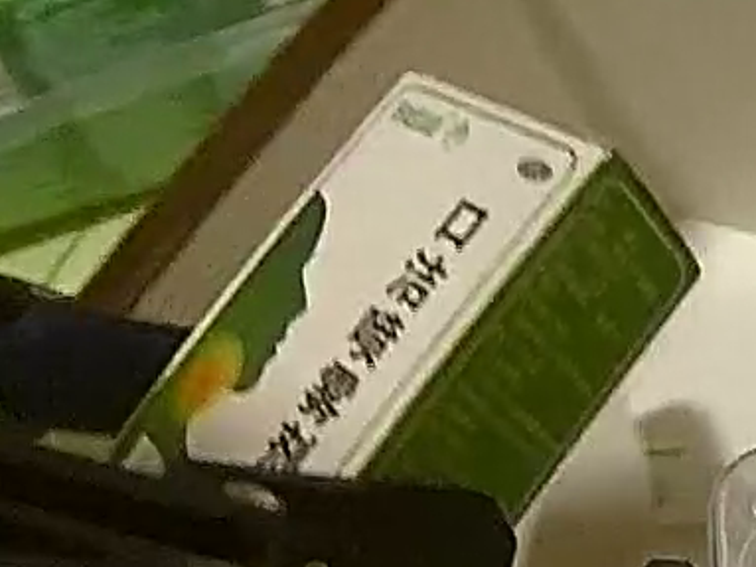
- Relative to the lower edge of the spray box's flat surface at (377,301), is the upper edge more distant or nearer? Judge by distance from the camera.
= more distant
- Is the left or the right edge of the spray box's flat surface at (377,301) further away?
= the left edge
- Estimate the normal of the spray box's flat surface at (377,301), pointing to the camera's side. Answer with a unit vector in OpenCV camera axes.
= [-0.57, -0.55, -0.61]
